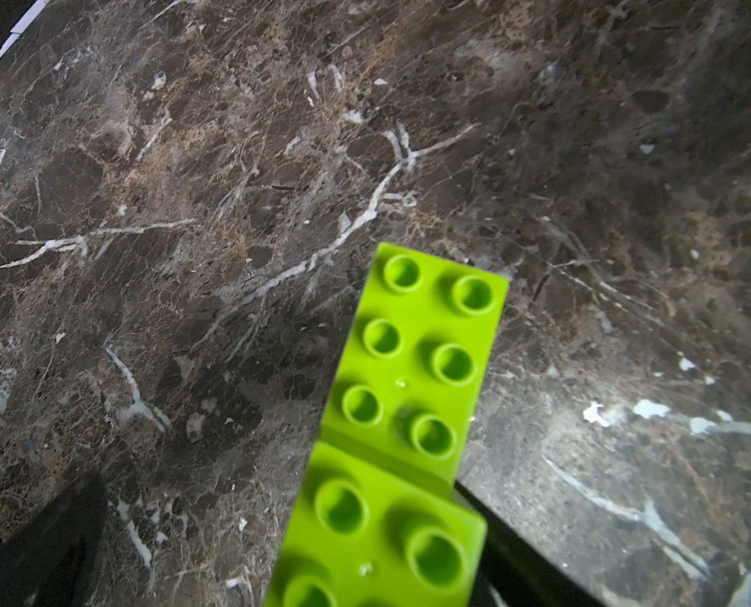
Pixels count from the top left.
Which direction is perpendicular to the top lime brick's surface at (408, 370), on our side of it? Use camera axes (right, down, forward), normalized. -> (0.13, -0.26, -0.96)
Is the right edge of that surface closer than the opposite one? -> Nope
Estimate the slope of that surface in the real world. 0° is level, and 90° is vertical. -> 3°
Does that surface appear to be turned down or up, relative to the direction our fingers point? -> Up
